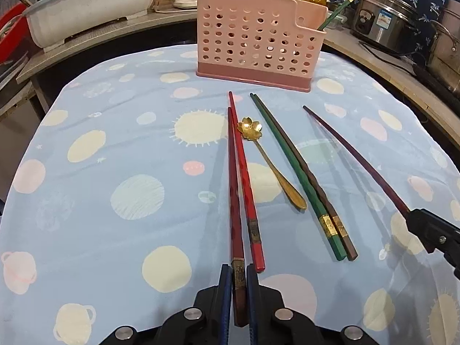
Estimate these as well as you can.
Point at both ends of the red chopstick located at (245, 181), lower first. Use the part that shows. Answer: (260, 272) and (229, 91)
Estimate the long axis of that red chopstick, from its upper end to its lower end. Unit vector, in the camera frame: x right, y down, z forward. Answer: (0.09, 0.73, -0.67)
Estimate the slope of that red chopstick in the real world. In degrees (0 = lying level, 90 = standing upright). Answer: 1 deg
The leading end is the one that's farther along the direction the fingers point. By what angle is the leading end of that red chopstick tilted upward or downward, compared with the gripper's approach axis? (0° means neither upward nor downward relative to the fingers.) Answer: up by 42 deg
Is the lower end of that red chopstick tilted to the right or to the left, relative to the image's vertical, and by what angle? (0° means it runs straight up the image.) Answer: right by 10 deg
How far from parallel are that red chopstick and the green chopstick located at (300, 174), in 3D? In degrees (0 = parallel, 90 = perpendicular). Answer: 9 deg
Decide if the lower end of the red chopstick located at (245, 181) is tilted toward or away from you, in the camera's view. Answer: toward
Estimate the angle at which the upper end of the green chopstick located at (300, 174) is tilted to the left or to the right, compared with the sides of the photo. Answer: left by 29 deg
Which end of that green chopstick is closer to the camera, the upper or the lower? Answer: lower
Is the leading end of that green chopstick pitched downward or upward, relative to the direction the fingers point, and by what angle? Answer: up by 43 deg
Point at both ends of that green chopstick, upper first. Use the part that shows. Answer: (250, 93) and (343, 259)
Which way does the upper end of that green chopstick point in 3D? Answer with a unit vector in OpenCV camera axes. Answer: (-0.25, -0.72, 0.64)
